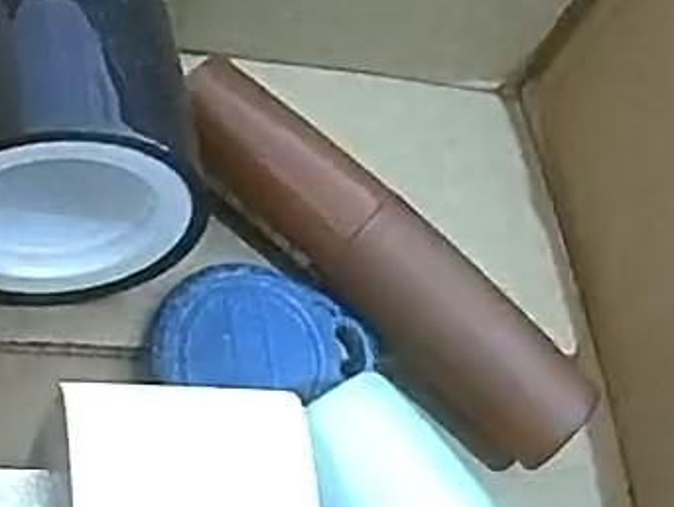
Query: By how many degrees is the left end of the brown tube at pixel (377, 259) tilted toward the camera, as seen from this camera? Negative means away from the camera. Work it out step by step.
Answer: Ends: left (180, 78); right (561, 452)
Axis, right to left (right, down, forward): x=-0.72, y=-0.69, z=0.08
Result: -3
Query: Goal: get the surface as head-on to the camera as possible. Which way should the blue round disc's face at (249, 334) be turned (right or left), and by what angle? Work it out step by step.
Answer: Normal (right, down, forward): x=0.21, y=-0.50, z=-0.84
Result: turn it 10° left
